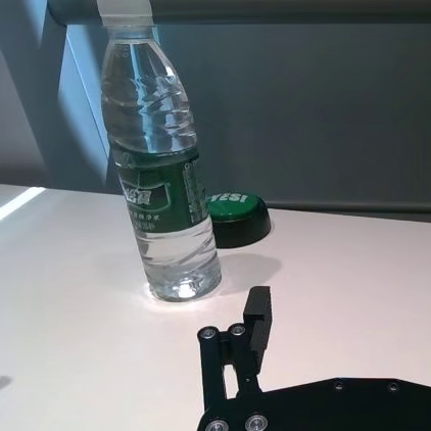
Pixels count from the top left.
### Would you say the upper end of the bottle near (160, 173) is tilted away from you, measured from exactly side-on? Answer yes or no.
no

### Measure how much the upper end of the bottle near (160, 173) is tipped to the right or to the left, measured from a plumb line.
0 degrees

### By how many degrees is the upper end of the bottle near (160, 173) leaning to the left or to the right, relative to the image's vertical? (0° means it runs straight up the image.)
left by 12 degrees

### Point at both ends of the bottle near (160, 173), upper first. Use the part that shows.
(129, 26) and (187, 299)

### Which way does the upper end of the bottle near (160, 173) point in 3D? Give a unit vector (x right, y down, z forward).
(-0.13, -0.92, -0.36)

